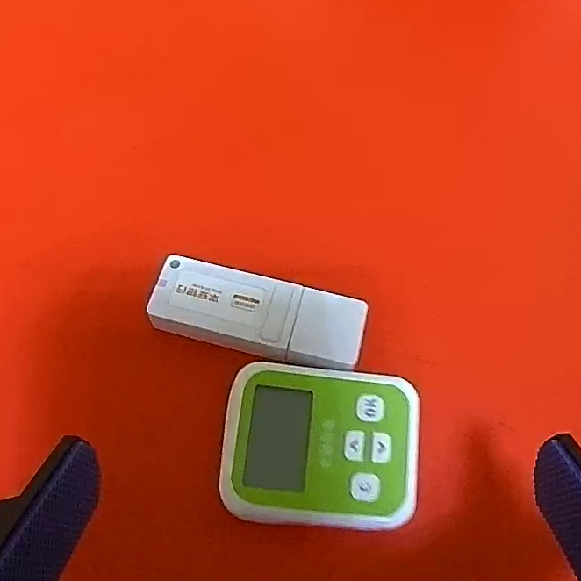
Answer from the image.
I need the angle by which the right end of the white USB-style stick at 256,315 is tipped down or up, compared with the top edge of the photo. Down by 15°.
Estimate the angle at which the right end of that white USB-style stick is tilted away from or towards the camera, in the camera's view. Towards by 7°.
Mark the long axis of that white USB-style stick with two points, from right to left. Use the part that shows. 361,343 and 152,287
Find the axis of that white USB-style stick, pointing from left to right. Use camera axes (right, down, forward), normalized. [0.97, 0.25, -0.07]
